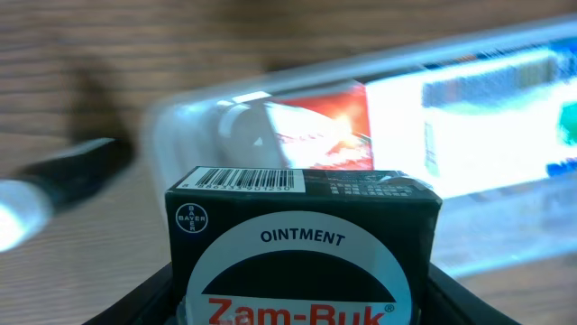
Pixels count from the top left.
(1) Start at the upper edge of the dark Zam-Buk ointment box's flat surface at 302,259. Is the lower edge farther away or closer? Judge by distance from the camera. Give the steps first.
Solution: Normal (right, down, forward): [-0.01, 0.19, -0.98]
Result: farther away
